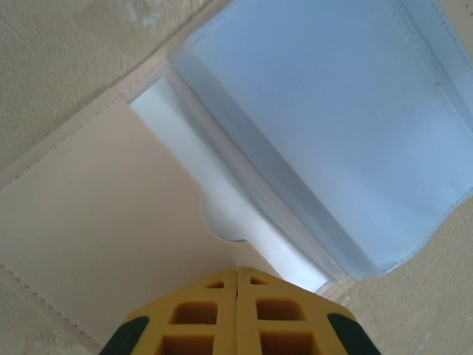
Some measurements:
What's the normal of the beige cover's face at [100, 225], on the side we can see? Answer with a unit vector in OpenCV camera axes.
[0.10, 0.18, -0.98]
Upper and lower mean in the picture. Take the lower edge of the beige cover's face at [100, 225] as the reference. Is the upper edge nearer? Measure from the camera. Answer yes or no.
yes
